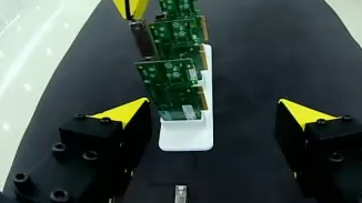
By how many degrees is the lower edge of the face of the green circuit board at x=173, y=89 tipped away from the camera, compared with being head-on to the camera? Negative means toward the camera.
50

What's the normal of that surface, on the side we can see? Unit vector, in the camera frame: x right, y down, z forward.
(-0.06, 0.79, -0.61)

